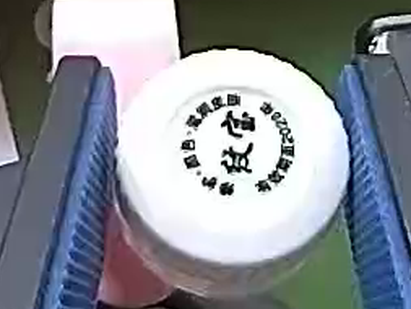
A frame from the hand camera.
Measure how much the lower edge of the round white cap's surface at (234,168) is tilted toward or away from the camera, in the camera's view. toward the camera by 20 degrees
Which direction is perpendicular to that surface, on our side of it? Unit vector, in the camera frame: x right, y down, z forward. x=-0.01, y=-0.36, z=-0.93
